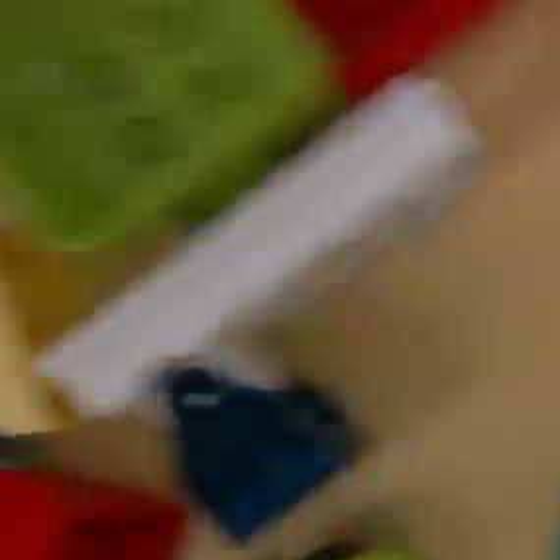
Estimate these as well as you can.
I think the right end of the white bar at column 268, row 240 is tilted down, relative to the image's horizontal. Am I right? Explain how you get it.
Ends: right column 462, row 109; left column 53, row 386
Result: No.
